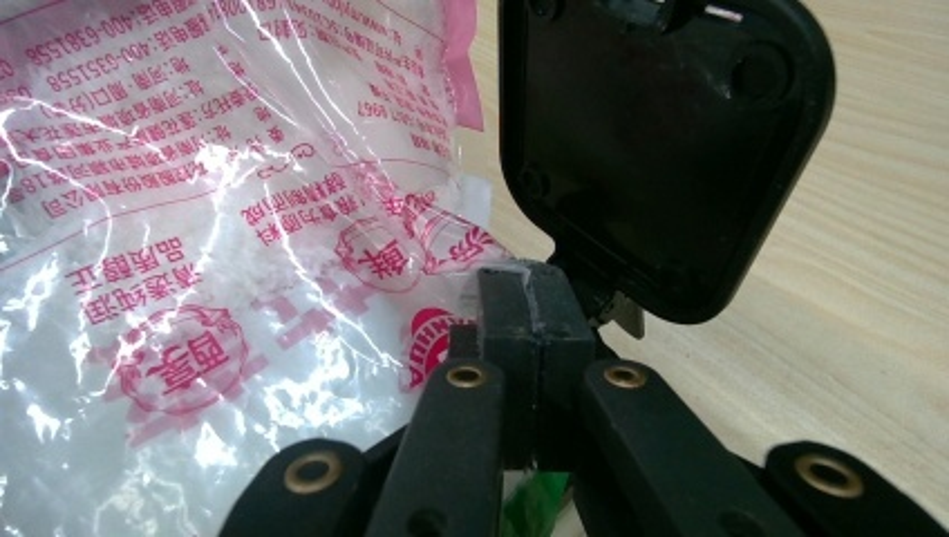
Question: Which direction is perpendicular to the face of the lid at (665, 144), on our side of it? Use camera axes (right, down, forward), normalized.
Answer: x=-0.80, y=0.47, z=-0.37

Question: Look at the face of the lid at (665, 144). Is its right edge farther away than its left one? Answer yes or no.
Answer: no

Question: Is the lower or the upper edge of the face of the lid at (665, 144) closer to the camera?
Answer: the upper edge

